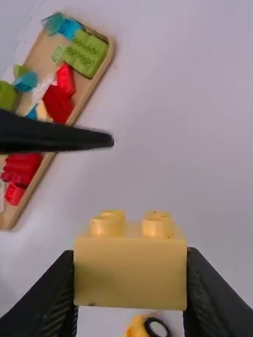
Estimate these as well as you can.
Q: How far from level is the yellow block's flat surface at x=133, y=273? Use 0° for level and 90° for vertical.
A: 42°
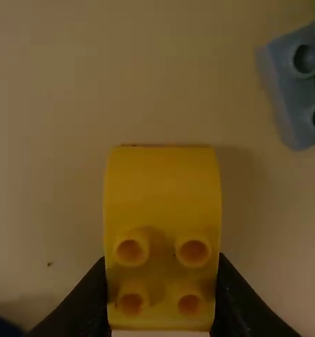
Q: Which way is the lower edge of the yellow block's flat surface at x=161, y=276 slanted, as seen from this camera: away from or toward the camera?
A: Away
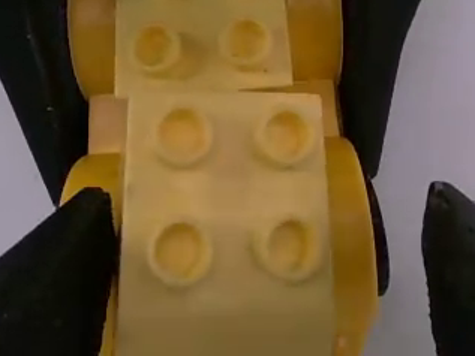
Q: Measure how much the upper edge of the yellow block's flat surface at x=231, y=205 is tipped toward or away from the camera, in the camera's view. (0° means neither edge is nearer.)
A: Away by 4°
